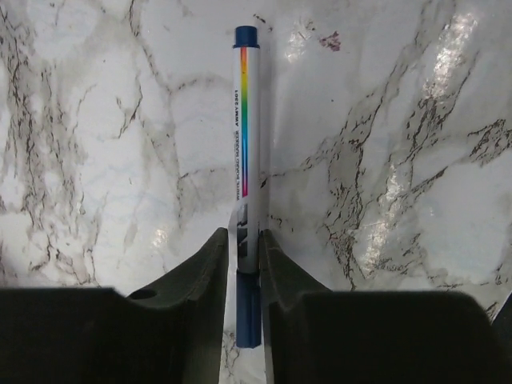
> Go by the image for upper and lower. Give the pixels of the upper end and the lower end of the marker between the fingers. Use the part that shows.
246,26 and 247,347
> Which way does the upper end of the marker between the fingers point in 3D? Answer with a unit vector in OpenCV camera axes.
x=0.00, y=-0.98, z=-0.17
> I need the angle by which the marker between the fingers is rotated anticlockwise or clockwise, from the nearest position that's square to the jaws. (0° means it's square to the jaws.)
1 degree clockwise
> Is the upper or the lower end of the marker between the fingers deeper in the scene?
the lower end
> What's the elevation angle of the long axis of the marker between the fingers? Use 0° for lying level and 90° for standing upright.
5 degrees
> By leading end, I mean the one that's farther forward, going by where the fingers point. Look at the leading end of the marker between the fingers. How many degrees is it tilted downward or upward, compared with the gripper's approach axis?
51 degrees upward
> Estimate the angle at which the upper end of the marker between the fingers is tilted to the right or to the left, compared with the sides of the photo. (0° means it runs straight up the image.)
0 degrees
